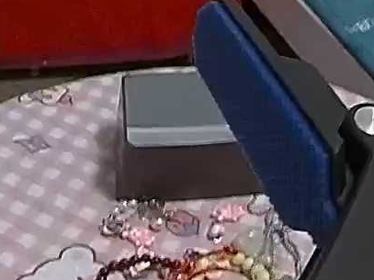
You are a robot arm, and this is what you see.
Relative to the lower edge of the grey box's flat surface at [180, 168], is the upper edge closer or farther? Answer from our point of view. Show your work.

Normal (right, down, forward): (0.13, 0.66, -0.74)
Result: Closer.

